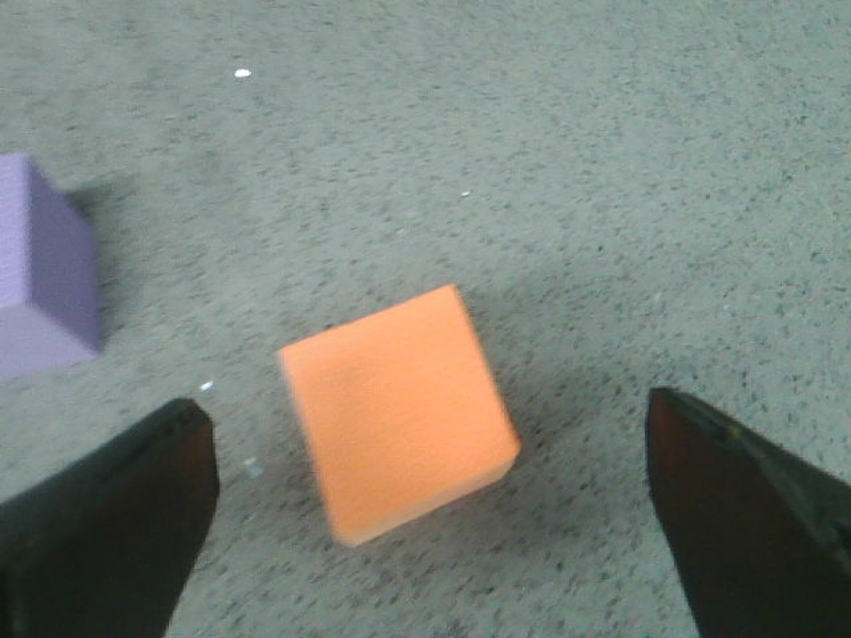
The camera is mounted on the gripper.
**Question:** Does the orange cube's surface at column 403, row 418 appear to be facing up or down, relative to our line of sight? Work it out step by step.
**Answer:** Normal (right, down, forward): [0.04, -0.35, -0.94]
Result: up

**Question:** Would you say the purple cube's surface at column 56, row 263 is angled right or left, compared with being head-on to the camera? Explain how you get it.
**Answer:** Normal (right, down, forward): [0.97, -0.21, 0.13]
Result: right

